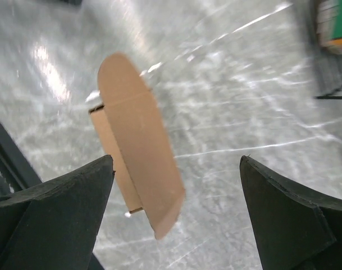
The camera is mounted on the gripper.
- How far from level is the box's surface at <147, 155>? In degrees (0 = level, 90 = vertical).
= 48 degrees
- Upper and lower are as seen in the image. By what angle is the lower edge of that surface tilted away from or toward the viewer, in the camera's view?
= toward the viewer by 6 degrees
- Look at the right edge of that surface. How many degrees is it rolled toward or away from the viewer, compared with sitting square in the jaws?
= away from the viewer by 58 degrees
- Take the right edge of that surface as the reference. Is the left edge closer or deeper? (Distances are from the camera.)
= closer
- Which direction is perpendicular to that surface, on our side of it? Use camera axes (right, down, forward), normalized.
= x=0.81, y=-0.12, z=-0.57
